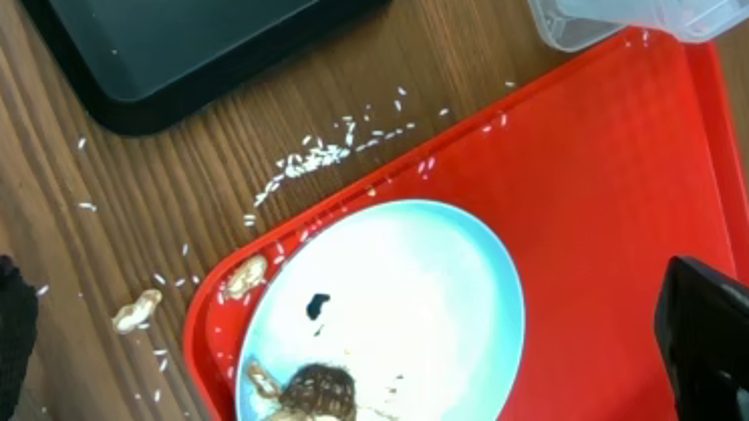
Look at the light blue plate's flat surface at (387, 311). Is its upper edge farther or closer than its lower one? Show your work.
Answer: Normal (right, down, forward): [0.43, 0.28, -0.86]
Result: closer
